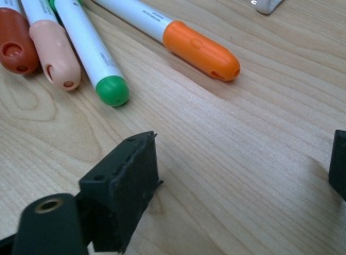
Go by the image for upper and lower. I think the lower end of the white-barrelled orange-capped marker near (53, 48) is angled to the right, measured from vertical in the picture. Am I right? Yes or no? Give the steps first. Ends: lower (67, 90); upper (37, 0)
Result: yes
